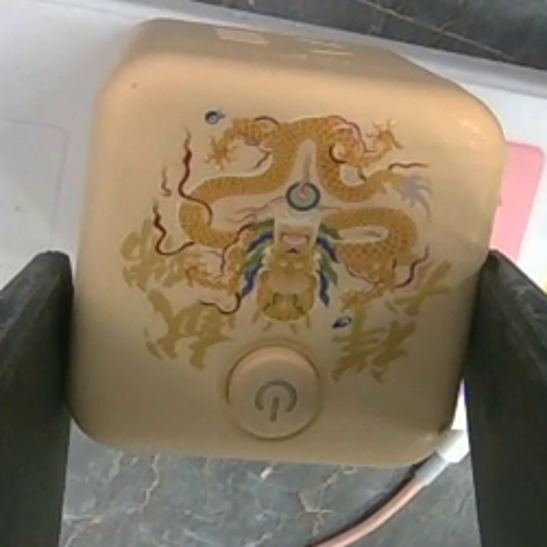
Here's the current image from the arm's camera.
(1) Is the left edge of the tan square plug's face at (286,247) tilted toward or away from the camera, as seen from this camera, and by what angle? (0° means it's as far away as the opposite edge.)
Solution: 8 deg toward
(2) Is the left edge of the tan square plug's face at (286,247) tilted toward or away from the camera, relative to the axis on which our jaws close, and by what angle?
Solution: 7 deg toward
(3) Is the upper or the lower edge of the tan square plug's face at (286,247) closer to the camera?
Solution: Upper
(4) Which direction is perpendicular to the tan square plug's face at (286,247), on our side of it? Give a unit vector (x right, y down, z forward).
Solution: x=0.12, y=0.30, z=-0.95
